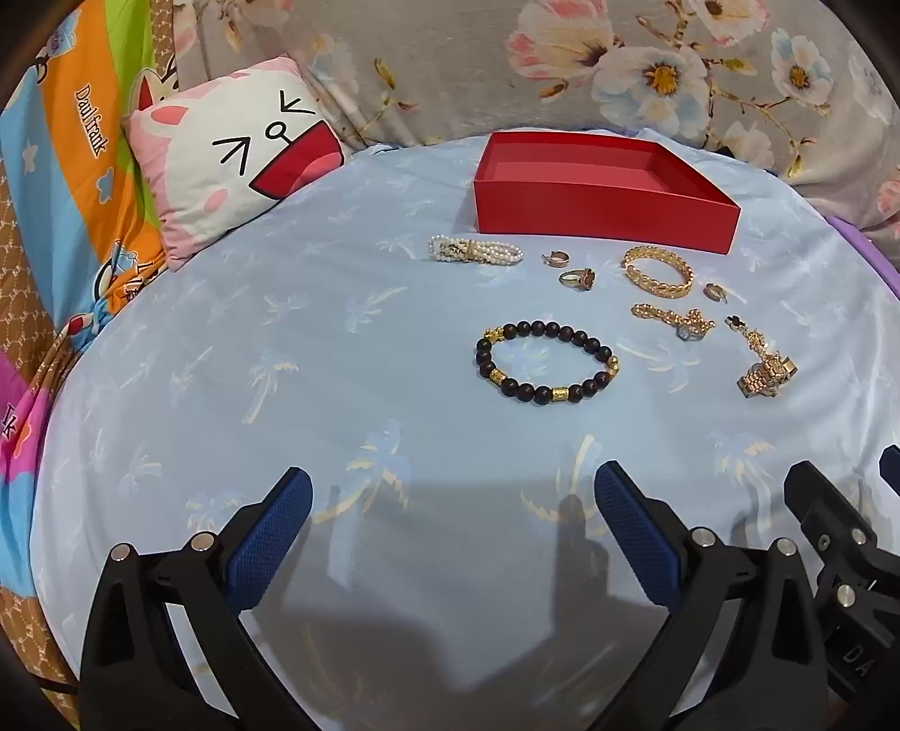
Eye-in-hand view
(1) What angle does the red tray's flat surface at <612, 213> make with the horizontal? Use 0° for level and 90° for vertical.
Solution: 89°
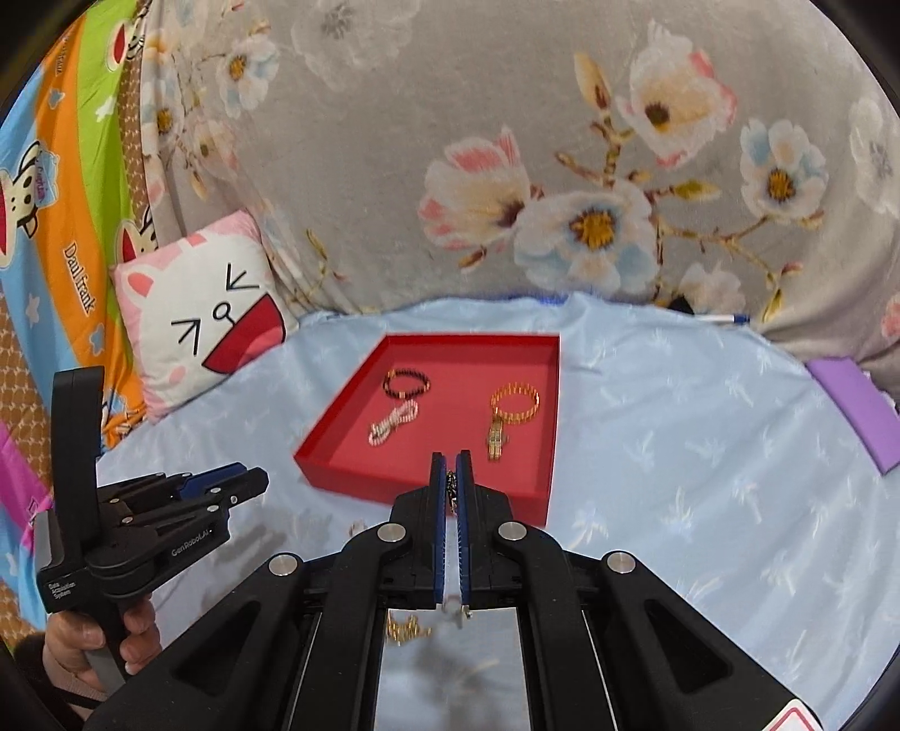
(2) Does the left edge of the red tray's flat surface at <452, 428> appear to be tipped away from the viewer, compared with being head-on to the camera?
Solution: yep
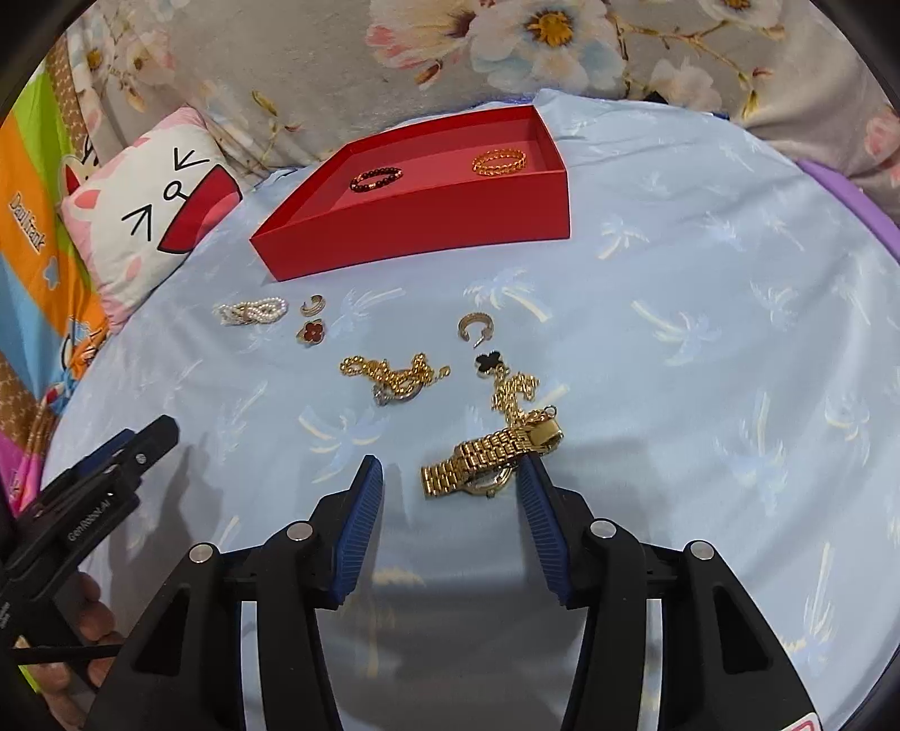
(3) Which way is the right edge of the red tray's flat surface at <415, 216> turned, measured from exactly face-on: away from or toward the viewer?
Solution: toward
